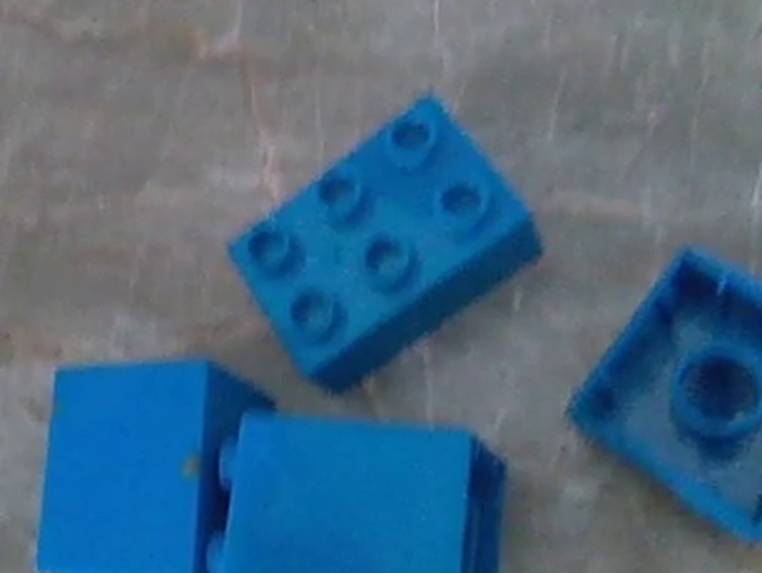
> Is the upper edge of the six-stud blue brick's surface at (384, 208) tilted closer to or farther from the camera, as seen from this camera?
farther
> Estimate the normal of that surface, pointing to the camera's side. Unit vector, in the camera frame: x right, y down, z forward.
x=-0.27, y=-0.30, z=-0.91
